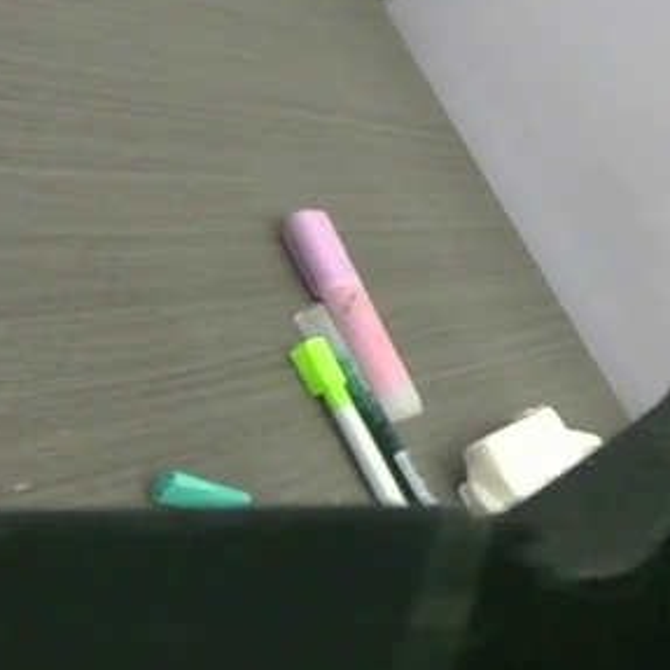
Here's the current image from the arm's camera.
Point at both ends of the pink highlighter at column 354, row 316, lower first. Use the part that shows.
column 411, row 418 and column 296, row 212

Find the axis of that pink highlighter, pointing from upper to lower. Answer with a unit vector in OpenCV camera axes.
[0.45, 0.86, -0.25]

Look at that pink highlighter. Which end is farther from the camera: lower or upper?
upper

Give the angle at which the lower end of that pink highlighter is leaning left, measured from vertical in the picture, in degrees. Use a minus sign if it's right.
-29

